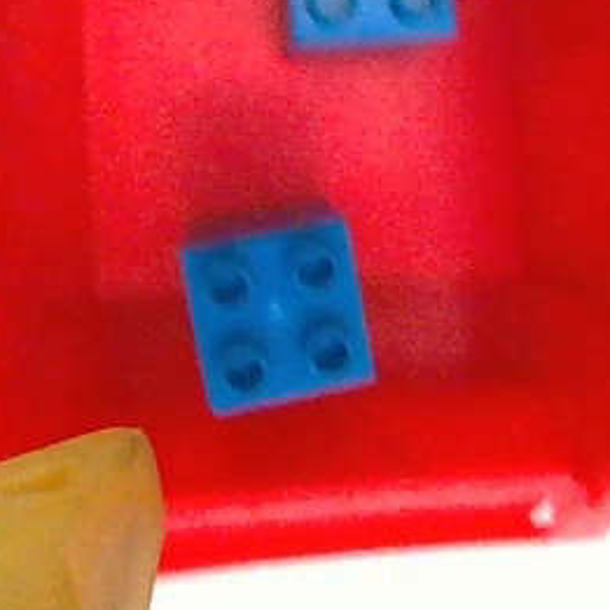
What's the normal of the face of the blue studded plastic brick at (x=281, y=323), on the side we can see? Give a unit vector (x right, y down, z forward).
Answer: [0.05, 0.10, -0.99]
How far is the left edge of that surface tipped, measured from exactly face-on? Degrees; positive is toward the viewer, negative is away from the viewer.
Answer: 1
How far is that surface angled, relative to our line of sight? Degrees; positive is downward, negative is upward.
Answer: 7
